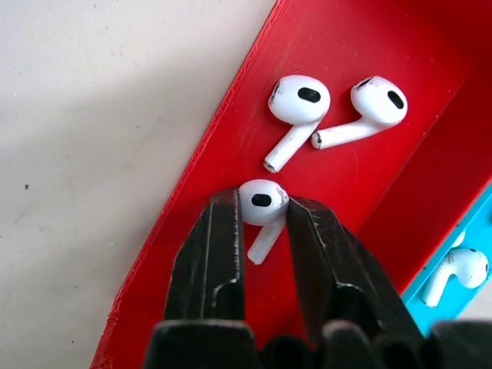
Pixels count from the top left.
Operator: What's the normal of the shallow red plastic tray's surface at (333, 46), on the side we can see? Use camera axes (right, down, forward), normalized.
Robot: [0.17, 0.30, -0.94]
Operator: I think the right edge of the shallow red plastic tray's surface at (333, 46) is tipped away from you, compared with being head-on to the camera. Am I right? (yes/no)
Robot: yes
